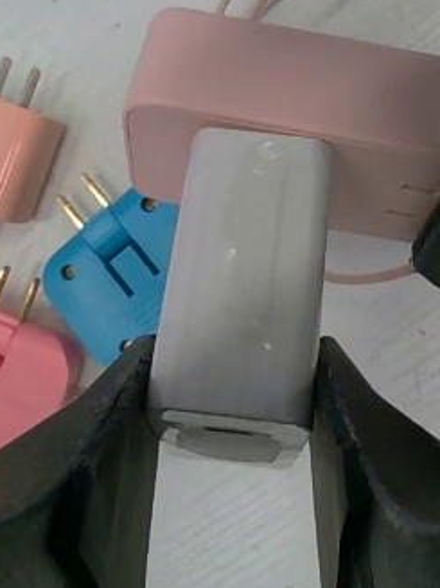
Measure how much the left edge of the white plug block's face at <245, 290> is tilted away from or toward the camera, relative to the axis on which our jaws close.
toward the camera by 2 deg
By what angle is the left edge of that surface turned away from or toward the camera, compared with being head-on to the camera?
0 deg
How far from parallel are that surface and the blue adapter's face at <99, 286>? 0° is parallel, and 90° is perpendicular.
24 deg
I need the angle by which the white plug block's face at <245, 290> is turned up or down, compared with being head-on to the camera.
up by 21 deg
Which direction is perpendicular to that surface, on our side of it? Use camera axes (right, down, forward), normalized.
[-0.03, -0.35, -0.93]
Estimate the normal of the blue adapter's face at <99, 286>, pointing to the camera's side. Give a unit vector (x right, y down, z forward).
[-0.16, 0.03, -0.99]
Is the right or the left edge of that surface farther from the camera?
the left edge
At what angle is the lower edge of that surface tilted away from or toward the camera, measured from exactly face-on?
away from the camera by 1 deg
